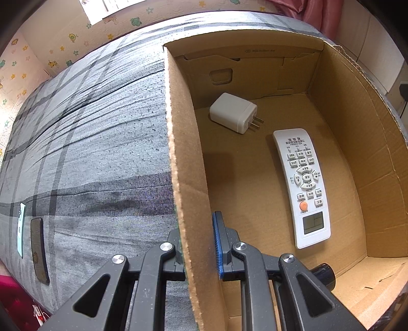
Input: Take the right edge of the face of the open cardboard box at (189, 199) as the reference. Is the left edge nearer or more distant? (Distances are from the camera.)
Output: nearer
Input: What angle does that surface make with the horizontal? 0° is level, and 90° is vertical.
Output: 76 degrees
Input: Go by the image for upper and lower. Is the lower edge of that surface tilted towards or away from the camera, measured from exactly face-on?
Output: towards
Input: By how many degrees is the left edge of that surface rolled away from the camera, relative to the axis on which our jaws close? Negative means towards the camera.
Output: -65
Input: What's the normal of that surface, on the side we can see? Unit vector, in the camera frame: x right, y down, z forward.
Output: x=0.92, y=-0.29, z=-0.28
